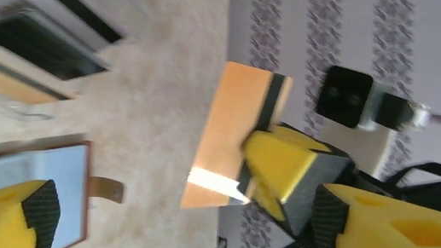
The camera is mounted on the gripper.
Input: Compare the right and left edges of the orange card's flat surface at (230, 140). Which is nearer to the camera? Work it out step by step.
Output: Normal (right, down, forward): (0.53, 0.34, -0.78)
Result: Left
